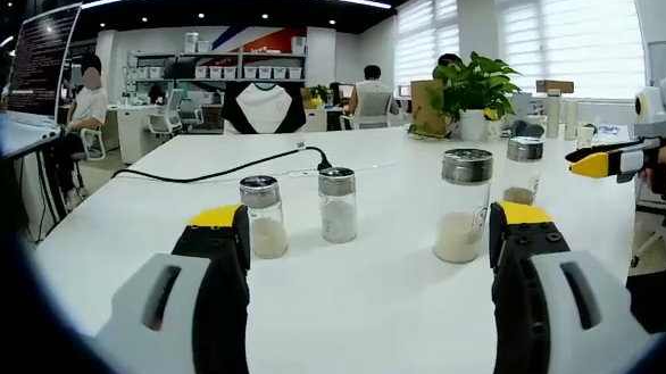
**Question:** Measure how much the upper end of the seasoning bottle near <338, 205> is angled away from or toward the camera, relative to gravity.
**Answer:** 1° away from the camera.

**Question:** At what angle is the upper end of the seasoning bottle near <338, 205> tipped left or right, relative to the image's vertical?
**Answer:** 2° left.

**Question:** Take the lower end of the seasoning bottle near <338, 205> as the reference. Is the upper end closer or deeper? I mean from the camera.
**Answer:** Closer.

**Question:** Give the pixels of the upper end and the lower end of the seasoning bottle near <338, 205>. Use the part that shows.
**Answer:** <337, 167> and <339, 242>

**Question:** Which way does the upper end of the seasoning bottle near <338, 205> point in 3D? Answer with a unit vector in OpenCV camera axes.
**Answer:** (-0.01, -0.94, -0.35)

